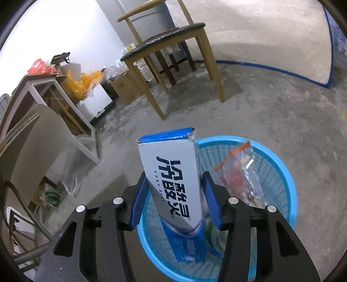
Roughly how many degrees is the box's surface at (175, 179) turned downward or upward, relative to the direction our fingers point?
Up by 1 deg.

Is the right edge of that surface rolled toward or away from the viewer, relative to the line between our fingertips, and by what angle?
Toward by 16 deg.

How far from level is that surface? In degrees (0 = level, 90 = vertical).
53 deg.

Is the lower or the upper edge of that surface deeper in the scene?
Lower.

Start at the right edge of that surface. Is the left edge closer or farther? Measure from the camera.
Farther.

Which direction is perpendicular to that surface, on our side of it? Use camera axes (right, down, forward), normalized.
[-0.30, 0.22, -0.93]

